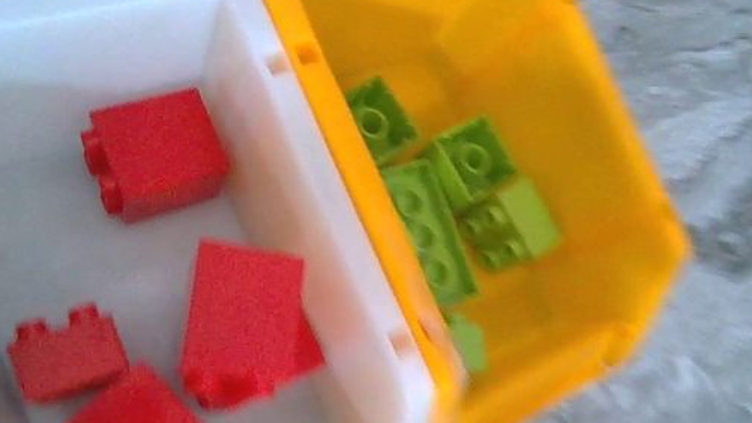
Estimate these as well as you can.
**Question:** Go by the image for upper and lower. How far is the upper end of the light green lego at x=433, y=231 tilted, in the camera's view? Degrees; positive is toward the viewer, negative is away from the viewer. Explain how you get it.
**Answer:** Ends: upper x=404, y=160; lower x=461, y=300
Axis, lower to upper (right, down, forward): x=-0.38, y=-0.91, z=0.17
Result: -6

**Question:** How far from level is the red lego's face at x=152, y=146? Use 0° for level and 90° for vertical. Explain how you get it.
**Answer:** Normal (right, down, forward): x=0.42, y=-0.29, z=-0.86
Up: x=0.40, y=-0.31, z=-0.86
Result: 1 deg

